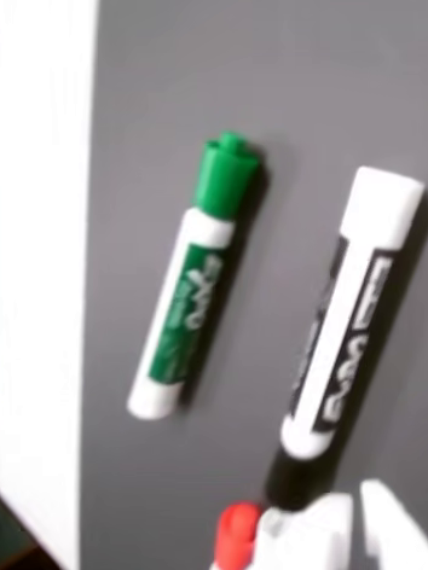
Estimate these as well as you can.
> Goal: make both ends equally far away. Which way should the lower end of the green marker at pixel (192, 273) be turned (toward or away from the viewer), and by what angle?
turn it 28 deg toward the viewer
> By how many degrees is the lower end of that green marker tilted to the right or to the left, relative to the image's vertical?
18 deg left
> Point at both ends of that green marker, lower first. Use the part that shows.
(146, 419) and (236, 134)
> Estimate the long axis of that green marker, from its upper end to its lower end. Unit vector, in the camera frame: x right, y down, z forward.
(-0.28, 0.86, 0.43)
